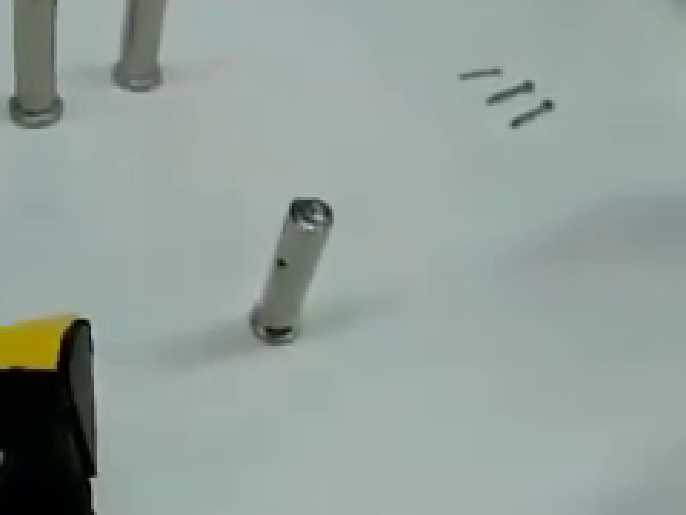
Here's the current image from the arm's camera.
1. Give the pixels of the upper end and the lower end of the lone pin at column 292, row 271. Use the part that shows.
column 317, row 198 and column 267, row 343
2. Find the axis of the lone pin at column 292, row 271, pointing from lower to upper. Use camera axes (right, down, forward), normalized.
[0.27, -0.61, -0.75]
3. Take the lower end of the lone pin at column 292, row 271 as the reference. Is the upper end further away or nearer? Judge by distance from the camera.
Nearer
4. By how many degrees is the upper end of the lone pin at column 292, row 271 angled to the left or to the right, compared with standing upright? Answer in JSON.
{"direction": "none", "degrees": 0}
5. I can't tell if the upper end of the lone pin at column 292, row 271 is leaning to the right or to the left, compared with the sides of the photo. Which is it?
Right
